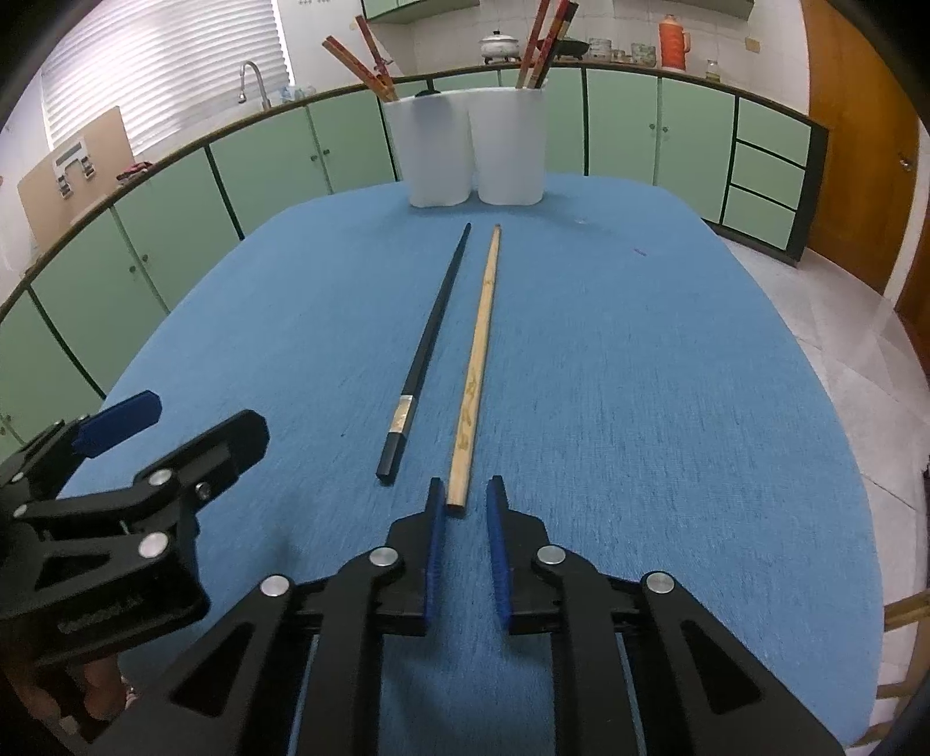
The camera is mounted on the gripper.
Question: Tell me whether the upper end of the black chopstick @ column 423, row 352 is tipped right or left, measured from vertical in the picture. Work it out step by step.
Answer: Ends: upper column 469, row 222; lower column 383, row 483
Result: Right

